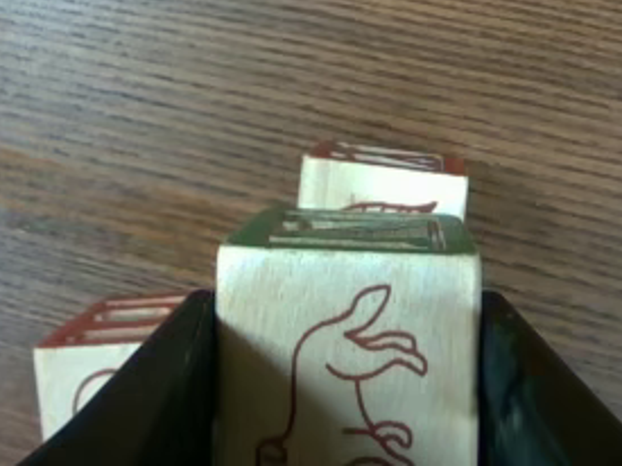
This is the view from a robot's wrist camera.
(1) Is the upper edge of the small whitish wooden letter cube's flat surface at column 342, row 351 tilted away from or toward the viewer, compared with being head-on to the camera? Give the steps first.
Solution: Normal (right, down, forward): [-0.15, 0.16, -0.98]
Result: Toward the viewer
